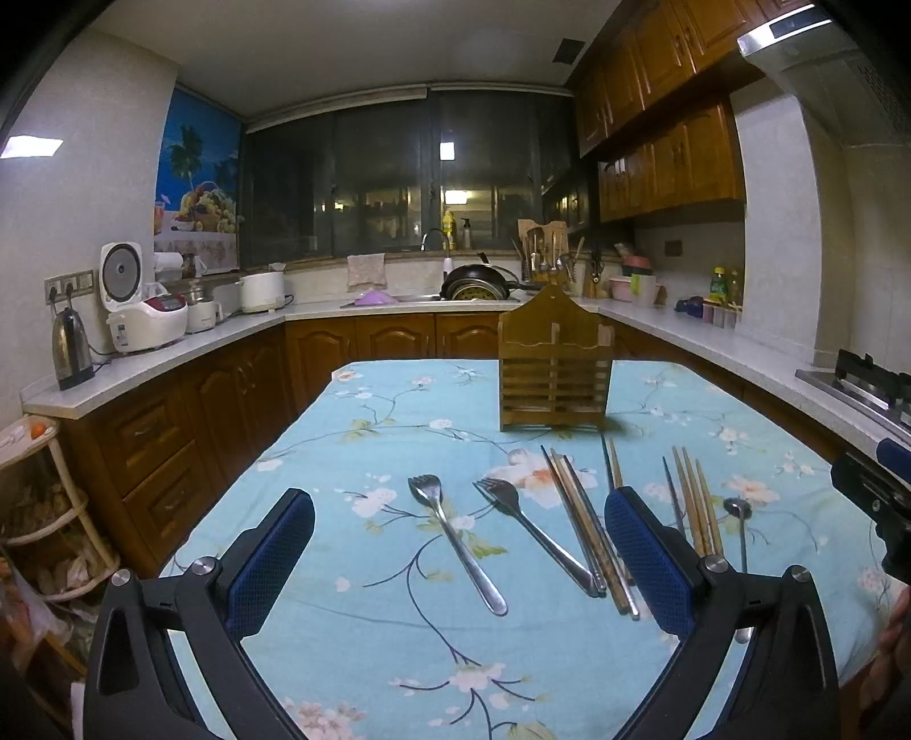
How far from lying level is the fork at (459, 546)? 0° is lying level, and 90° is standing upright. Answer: 1 deg
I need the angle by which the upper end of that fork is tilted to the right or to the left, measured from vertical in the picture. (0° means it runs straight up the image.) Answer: 31 deg to the left
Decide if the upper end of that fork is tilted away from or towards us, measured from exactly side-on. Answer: away from us
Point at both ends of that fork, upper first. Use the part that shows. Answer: (417, 473) and (503, 615)
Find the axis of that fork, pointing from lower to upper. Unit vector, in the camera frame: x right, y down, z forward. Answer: [-0.38, -0.29, 0.88]
